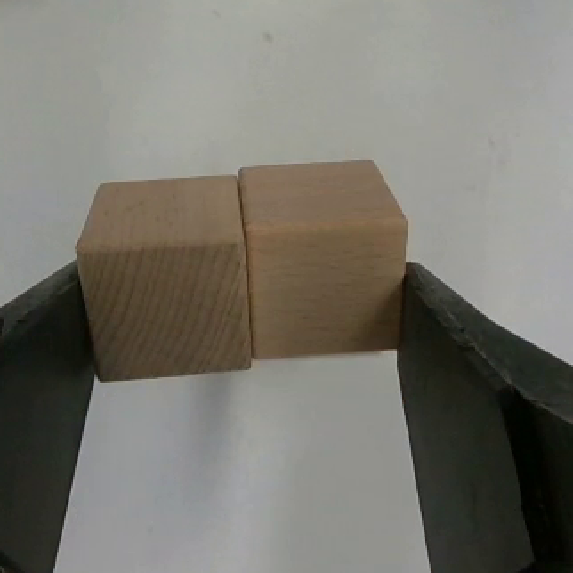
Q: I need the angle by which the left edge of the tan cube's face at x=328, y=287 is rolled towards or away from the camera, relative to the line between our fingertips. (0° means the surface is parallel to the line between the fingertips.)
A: 7 deg towards
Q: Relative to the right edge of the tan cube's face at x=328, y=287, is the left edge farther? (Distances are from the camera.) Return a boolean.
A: False
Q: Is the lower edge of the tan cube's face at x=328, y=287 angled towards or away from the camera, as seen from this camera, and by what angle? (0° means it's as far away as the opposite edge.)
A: 28 deg away
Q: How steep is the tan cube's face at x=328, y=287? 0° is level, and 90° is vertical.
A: 8 deg
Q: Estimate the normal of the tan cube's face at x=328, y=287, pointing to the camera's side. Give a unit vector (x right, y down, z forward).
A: (0.12, 0.47, -0.88)
